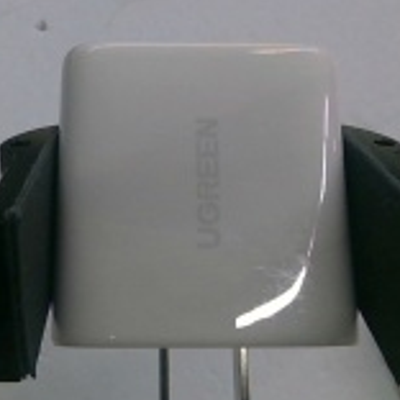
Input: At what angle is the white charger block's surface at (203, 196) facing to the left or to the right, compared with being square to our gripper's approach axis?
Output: 0 deg
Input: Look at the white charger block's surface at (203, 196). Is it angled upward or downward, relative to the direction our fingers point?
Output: up
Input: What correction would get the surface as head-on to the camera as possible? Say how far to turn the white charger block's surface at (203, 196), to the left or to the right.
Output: turn it 6 deg left
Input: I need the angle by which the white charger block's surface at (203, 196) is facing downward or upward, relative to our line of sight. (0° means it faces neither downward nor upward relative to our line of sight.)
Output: 8 deg up
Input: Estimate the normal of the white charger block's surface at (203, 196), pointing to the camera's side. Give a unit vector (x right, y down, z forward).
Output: x=0.09, y=-0.13, z=-0.99
